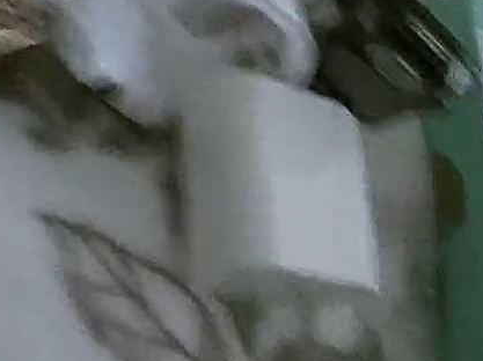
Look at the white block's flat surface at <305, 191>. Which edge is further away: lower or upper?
The upper edge
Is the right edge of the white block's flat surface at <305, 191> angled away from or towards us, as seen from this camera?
Away from us
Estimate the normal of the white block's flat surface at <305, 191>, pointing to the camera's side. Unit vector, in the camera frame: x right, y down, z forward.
(0.62, -0.32, -0.72)
